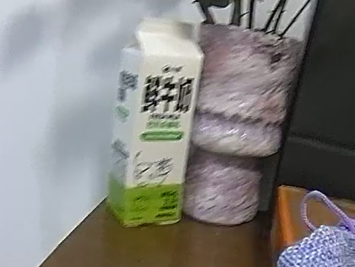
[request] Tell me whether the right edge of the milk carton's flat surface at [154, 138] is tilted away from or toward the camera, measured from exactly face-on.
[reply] Away
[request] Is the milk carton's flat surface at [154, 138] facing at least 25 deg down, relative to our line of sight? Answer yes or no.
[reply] No
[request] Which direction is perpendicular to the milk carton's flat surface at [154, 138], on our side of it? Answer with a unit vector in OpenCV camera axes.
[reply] (0.41, 0.24, -0.88)
